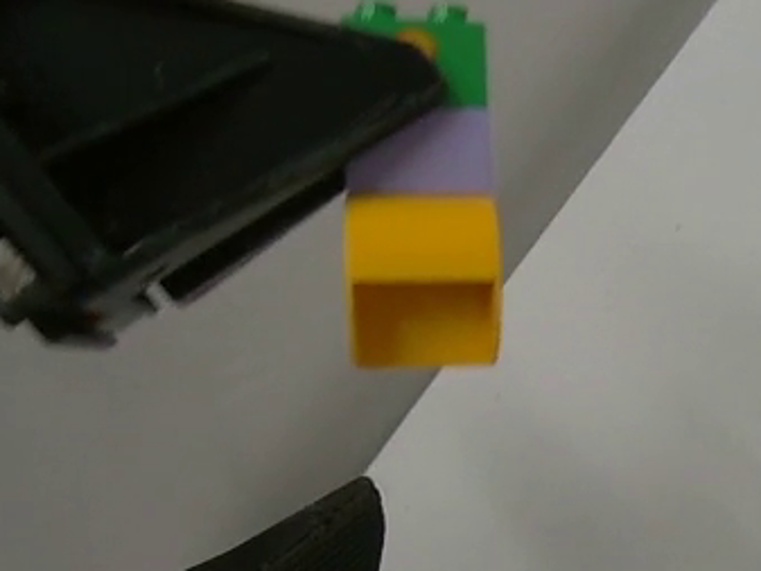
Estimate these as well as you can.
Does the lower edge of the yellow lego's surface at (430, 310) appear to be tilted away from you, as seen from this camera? Yes
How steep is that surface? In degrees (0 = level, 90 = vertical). 65 degrees
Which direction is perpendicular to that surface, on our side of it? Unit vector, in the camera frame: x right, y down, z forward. [-0.02, 0.19, -0.98]
